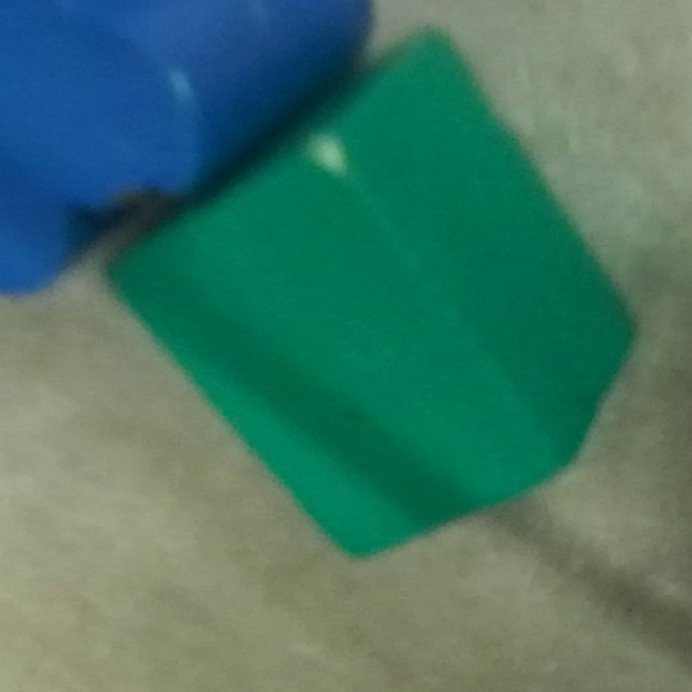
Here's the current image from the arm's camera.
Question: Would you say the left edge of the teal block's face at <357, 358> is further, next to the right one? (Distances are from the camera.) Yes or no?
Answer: Yes

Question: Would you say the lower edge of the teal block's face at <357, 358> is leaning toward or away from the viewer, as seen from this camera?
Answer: Away

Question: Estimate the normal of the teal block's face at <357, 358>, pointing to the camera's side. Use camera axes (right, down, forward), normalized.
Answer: x=-0.40, y=0.51, z=-0.76

